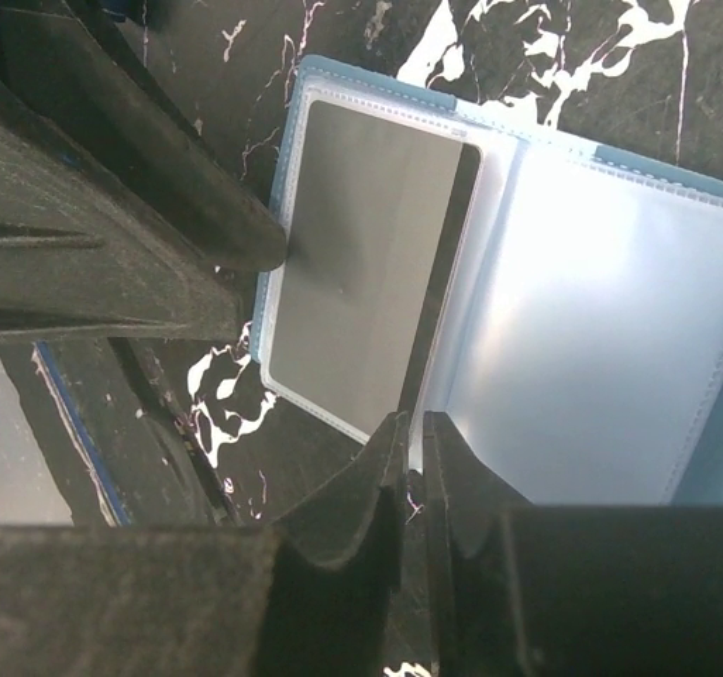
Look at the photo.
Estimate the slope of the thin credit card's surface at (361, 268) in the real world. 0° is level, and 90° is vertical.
7°
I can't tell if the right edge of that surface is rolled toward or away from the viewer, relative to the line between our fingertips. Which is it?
toward the viewer
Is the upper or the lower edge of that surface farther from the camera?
the lower edge
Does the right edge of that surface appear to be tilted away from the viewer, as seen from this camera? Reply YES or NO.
NO
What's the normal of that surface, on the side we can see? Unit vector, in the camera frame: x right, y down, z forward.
(-0.59, 0.23, -0.78)
